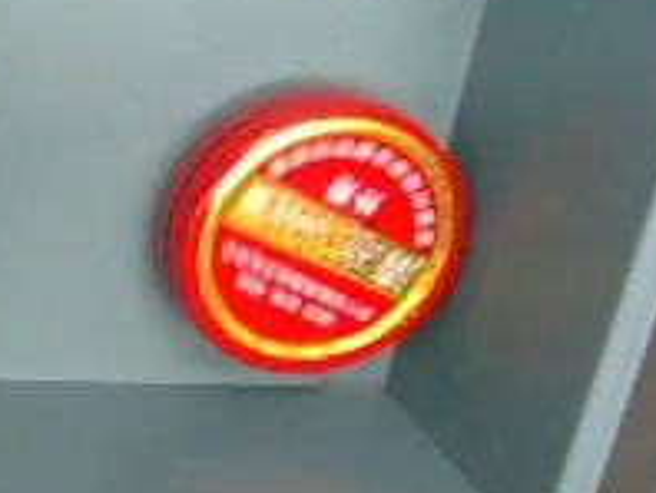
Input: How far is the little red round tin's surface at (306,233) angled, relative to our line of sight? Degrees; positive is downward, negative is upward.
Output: 16
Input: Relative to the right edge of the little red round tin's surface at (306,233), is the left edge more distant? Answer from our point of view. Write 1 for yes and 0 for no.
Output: 0
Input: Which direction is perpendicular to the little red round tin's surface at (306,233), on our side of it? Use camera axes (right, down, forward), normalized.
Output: (0.29, 0.27, -0.92)
